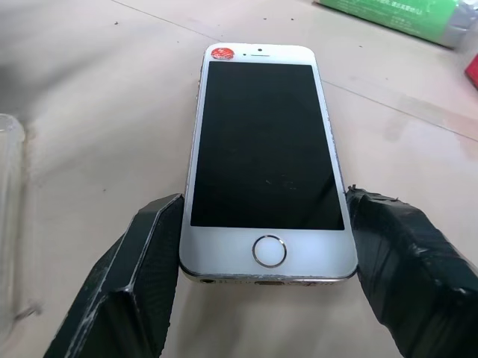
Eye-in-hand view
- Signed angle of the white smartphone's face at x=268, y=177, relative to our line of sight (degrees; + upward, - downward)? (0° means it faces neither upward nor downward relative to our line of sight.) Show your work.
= Normal (right, down, forward): [0.05, -0.59, -0.81]
Result: 37
